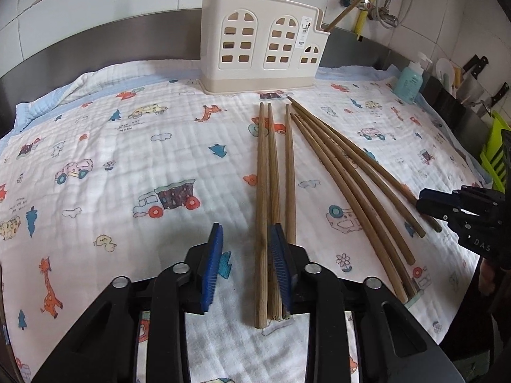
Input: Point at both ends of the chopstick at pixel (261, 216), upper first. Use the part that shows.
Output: (260, 102) and (259, 328)
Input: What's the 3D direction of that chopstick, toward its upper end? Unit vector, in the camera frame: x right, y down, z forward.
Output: [0.02, -0.81, 0.58]
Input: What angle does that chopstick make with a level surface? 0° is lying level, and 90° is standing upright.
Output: 0°
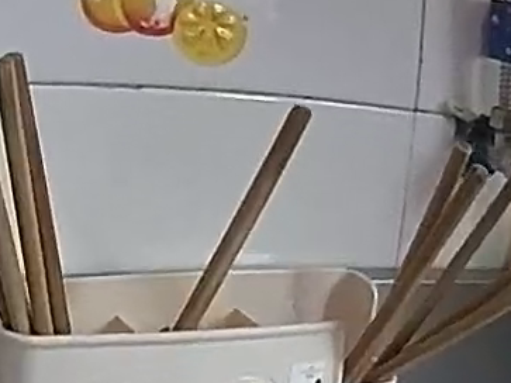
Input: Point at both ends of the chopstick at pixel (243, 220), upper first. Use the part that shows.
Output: (304, 105) and (180, 334)
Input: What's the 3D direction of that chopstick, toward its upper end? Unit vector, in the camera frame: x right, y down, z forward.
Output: [0.48, -0.87, -0.05]
